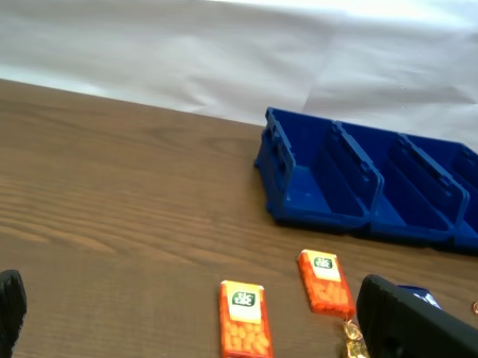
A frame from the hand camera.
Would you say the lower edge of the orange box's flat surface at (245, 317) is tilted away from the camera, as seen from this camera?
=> no
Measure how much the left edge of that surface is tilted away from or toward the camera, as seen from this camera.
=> toward the camera by 15°
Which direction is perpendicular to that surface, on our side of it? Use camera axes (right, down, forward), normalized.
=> (0.20, -0.78, -0.59)
